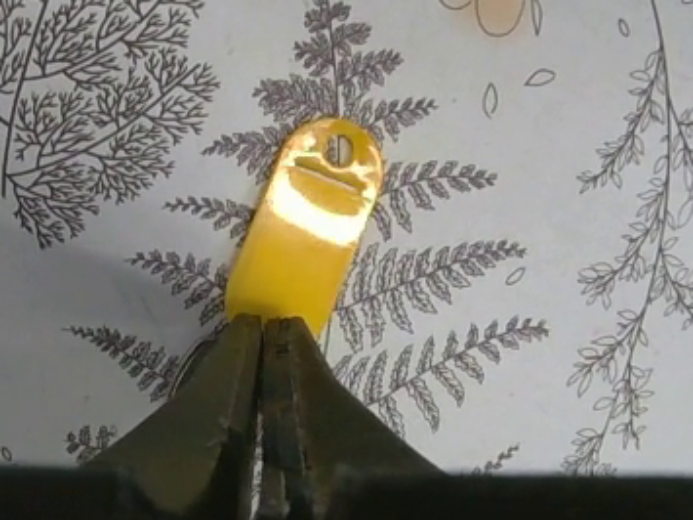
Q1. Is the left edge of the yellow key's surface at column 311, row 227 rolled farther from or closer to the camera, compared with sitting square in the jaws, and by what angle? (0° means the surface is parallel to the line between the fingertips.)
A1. closer by 9 deg

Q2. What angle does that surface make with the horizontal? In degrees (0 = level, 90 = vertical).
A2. 5 deg

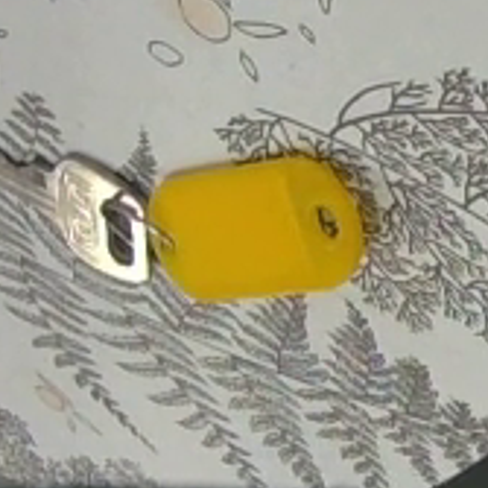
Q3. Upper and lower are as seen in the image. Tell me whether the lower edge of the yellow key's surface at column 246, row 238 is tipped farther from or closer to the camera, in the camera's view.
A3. farther

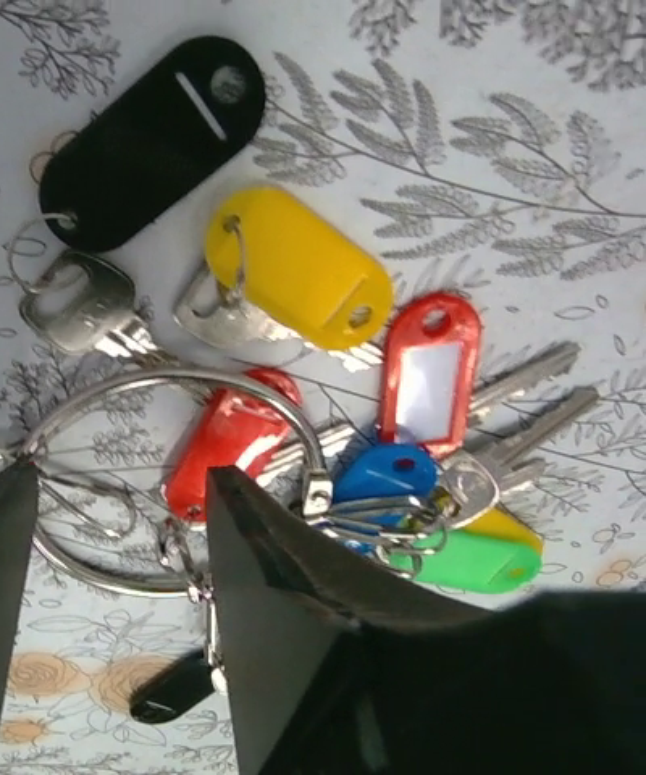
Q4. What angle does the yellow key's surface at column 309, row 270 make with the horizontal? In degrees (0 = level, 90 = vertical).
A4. 6 deg

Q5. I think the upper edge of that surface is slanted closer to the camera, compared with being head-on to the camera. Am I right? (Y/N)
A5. Y

